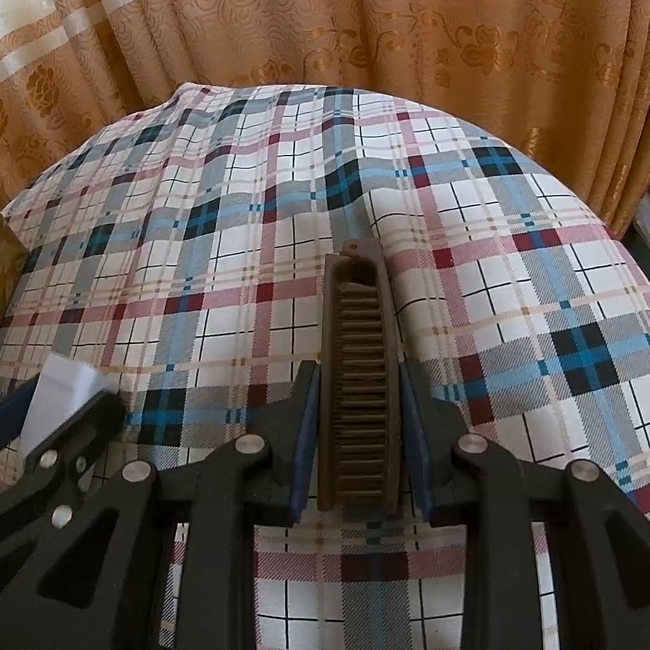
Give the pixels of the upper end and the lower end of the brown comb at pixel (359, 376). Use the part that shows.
(356, 238) and (362, 512)
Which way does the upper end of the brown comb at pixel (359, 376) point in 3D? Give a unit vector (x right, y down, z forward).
[0.03, -0.86, 0.51]
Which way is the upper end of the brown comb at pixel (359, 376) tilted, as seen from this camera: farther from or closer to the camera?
farther
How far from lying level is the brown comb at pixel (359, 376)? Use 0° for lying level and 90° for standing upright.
2°
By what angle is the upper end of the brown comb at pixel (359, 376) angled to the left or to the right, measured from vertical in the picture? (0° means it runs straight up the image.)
left by 1°
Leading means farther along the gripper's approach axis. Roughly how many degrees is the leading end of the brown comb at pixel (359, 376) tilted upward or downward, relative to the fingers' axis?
up by 37°
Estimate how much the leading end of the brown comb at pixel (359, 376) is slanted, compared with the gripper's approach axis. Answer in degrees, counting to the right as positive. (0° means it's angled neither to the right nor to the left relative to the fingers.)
-1
